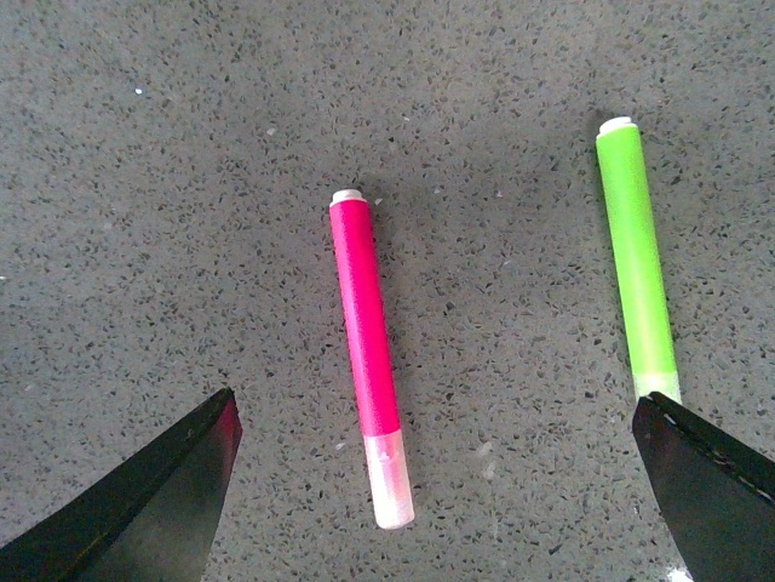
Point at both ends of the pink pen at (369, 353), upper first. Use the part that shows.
(345, 190) and (395, 528)
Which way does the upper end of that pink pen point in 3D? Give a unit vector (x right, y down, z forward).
[-0.15, -0.98, 0.09]
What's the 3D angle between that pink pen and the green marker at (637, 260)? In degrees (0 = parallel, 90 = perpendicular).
2°
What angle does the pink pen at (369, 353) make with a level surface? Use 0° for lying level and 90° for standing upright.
0°
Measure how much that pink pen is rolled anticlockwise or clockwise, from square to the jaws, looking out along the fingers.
anticlockwise by 12°
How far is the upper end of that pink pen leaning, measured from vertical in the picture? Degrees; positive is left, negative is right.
9
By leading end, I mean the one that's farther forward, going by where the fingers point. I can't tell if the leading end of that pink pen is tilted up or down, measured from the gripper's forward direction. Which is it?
up
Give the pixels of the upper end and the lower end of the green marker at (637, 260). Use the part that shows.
(613, 119) and (660, 402)
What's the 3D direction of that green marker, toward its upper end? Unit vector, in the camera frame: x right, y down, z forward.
[-0.13, -0.99, 0.07]
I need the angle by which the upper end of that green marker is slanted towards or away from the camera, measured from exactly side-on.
away by 4°
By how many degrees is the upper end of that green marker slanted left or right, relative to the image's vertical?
left by 10°
